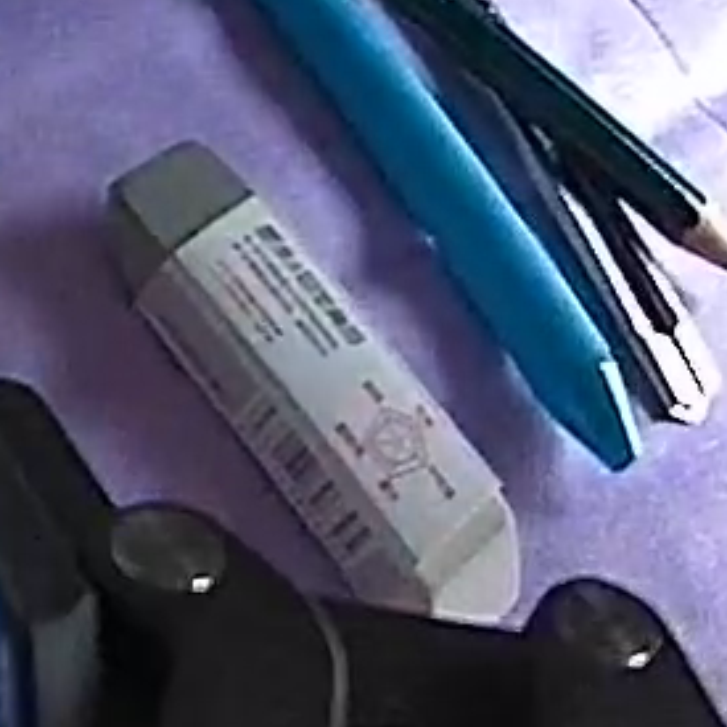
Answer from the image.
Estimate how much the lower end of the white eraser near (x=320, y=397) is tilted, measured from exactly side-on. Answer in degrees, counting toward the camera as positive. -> 6
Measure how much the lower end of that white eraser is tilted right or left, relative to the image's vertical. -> Right by 38°.
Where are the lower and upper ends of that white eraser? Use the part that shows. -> (x=495, y=629) and (x=133, y=168)
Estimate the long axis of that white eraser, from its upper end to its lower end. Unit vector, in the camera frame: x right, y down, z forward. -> (0.65, 0.75, -0.09)
